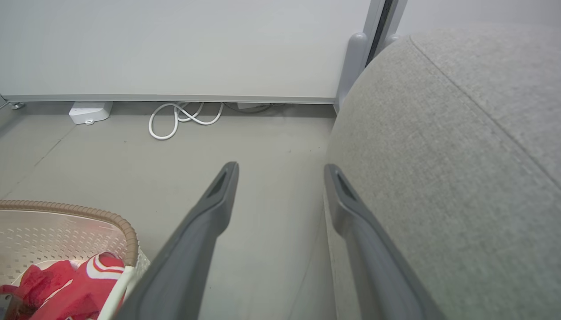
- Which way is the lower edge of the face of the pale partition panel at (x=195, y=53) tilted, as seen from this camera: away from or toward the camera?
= away from the camera
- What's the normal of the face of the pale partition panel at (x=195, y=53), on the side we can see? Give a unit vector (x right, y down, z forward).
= (0.01, 0.74, -0.67)
